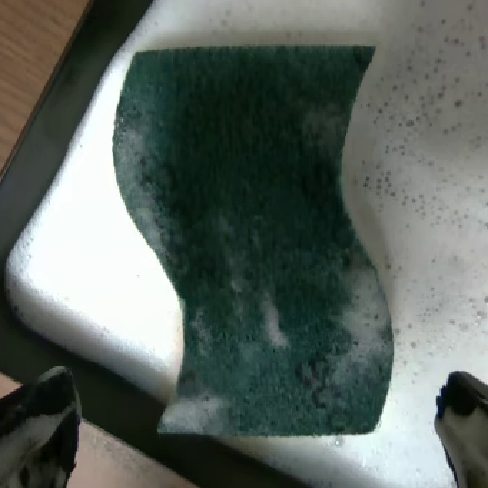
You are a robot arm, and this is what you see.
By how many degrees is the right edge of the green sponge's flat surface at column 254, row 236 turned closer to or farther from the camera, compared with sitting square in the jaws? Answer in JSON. {"direction": "closer", "degrees": 1}
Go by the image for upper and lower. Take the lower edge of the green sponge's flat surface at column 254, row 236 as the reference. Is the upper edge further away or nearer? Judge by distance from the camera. Nearer
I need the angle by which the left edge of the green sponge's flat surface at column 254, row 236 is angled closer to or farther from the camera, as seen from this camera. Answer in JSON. {"direction": "farther", "degrees": 2}
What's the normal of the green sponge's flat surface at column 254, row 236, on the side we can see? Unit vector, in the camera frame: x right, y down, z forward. (-0.05, 0.22, -0.97)
